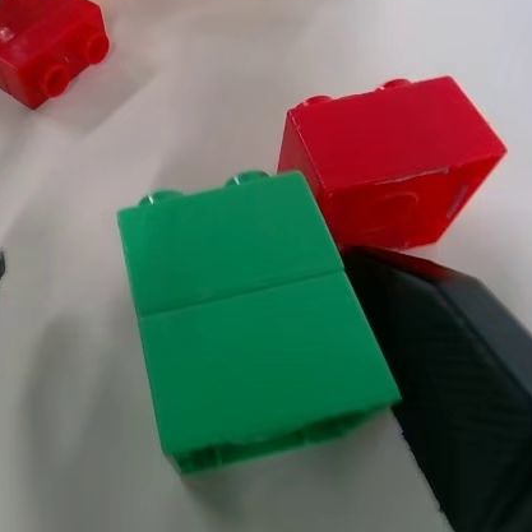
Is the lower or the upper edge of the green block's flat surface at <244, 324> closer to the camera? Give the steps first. Normal (right, down, forward): (0.06, -0.44, -0.90)
Result: the lower edge
